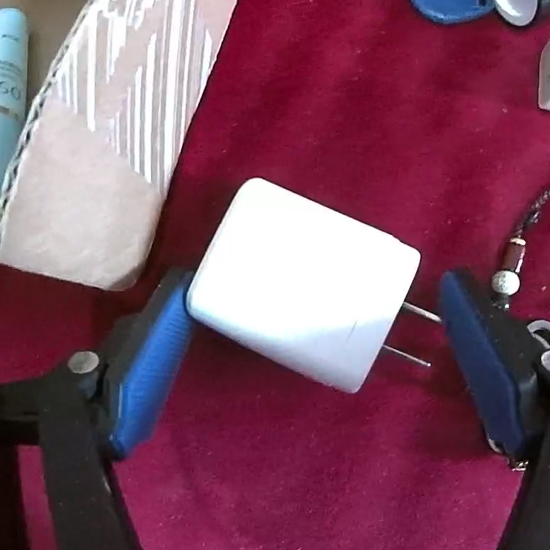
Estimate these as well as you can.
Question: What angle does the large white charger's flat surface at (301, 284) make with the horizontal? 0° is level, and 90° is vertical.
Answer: 3°.

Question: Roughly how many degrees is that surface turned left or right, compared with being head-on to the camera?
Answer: Left by 2°.

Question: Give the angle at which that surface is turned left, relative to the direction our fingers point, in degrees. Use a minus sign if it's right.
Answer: -1

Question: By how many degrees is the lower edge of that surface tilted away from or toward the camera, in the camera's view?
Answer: Toward the camera by 4°.

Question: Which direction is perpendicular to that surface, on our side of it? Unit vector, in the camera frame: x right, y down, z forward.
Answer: [-0.09, -0.09, -0.99]

